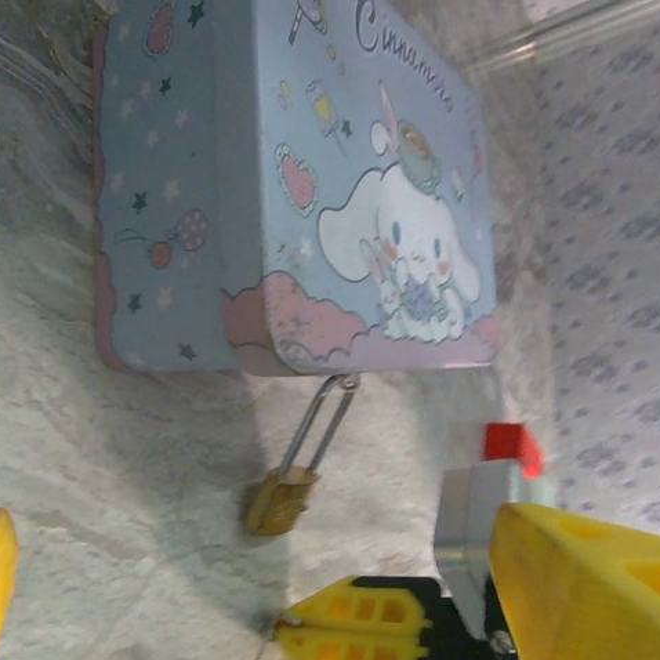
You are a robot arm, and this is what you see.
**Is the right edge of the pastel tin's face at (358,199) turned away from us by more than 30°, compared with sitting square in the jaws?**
Yes

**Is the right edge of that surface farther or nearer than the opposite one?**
Farther

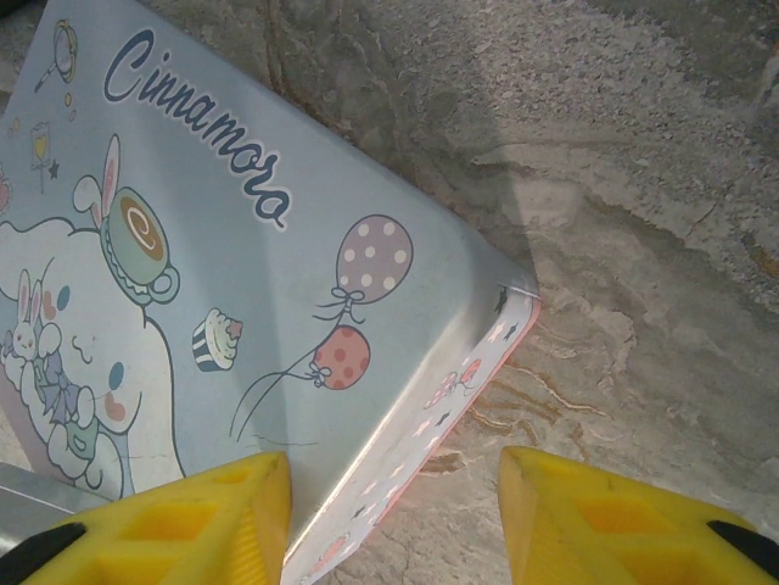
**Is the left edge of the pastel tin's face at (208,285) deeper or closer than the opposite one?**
Deeper

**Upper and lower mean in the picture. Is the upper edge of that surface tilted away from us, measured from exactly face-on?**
Yes

